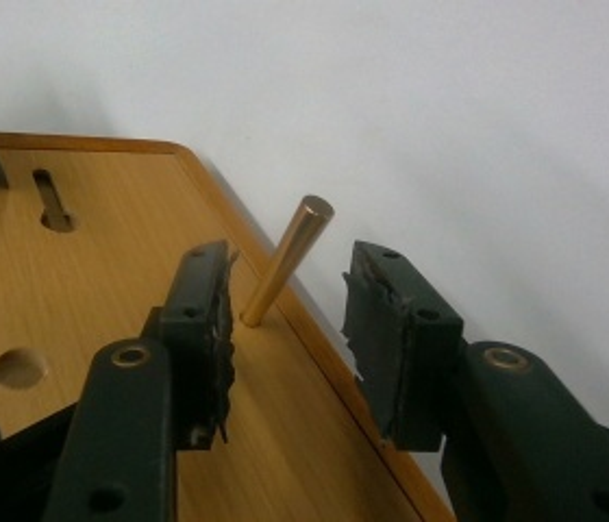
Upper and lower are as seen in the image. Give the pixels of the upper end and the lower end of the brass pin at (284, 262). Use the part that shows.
(321, 198) and (248, 325)

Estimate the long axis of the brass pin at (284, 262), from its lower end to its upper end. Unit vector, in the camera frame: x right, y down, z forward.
x=0.40, y=-0.64, z=-0.65

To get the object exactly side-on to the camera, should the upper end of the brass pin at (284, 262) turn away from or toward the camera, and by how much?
turn it away from the camera by 43°

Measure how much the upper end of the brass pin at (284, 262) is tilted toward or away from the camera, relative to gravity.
away by 4°

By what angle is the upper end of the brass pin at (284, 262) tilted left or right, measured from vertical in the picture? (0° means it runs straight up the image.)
right by 30°

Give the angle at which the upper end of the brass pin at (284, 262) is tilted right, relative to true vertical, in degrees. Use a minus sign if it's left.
35

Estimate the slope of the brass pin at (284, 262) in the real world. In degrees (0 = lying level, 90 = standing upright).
55°

